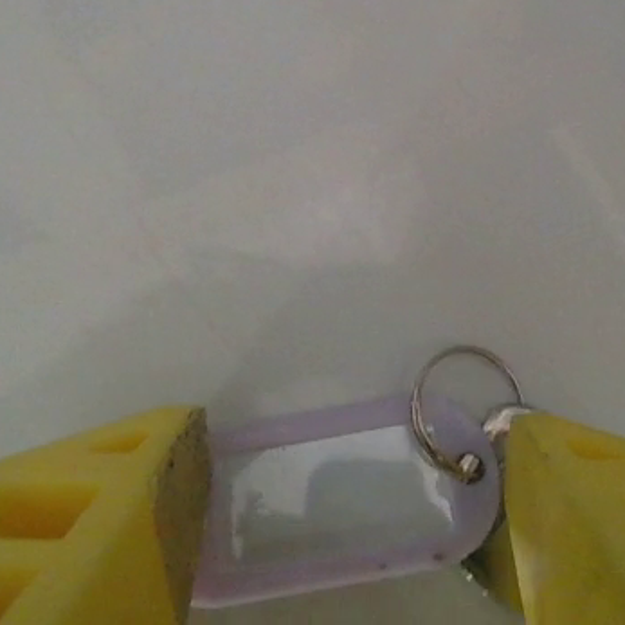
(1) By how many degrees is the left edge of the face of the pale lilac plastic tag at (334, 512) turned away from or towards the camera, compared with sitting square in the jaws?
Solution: Towards the camera by 2 deg.
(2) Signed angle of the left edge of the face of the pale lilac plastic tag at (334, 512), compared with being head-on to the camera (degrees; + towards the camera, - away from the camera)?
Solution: 0
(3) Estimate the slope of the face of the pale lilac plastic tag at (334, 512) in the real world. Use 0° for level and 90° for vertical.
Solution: 1 deg.
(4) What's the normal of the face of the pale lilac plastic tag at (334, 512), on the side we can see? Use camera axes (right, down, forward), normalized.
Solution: x=-0.02, y=-0.28, z=-0.96
